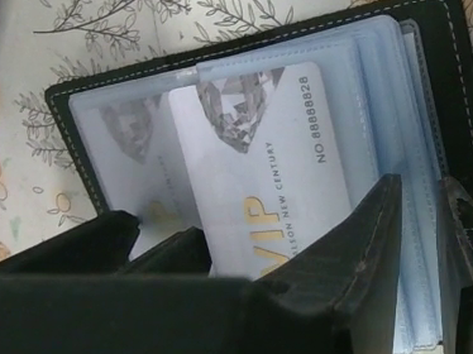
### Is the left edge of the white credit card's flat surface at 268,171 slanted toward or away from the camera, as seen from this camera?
away from the camera

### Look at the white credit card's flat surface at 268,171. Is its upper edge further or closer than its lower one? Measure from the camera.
closer

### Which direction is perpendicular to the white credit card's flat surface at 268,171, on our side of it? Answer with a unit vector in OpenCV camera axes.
[-0.60, 0.29, -0.74]

